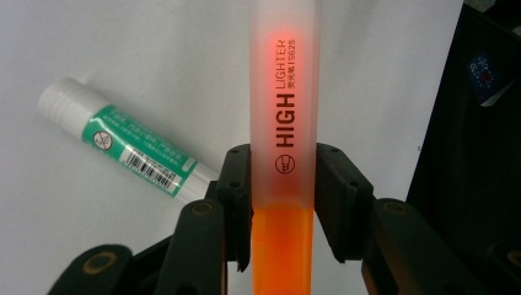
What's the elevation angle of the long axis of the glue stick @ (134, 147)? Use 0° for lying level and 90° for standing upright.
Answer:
1°
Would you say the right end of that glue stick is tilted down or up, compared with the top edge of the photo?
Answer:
Down
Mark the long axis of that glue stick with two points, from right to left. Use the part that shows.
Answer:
(206, 193) and (46, 89)
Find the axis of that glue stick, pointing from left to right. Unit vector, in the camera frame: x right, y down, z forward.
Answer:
[0.82, 0.56, 0.12]
